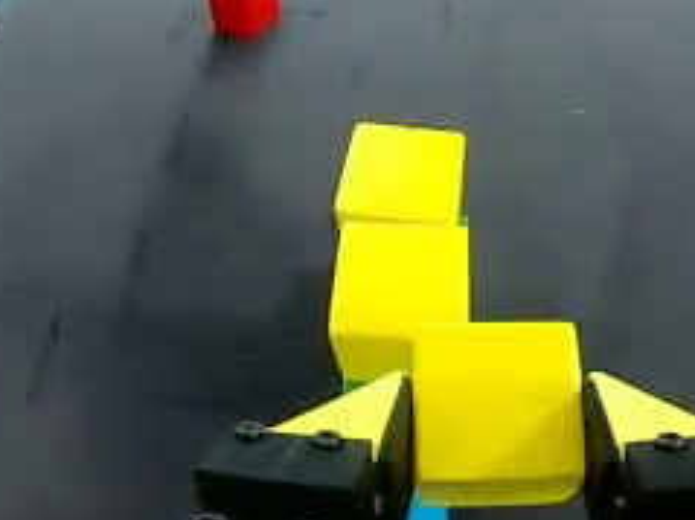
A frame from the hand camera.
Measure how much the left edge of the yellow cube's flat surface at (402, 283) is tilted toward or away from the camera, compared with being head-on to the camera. 1 deg away
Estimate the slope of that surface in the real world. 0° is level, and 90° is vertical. 1 deg
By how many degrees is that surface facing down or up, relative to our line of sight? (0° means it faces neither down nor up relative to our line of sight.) 31 deg up
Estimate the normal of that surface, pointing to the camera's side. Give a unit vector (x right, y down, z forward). (-0.09, -0.54, -0.83)
